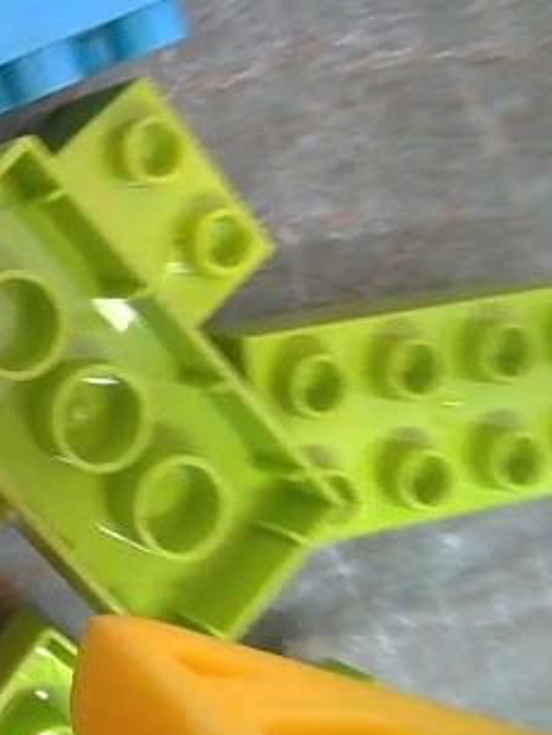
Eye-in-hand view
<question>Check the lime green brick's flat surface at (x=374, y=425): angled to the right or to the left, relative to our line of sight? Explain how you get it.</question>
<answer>Normal (right, down, forward): [0.65, 0.06, -0.76]
Result: to the right</answer>
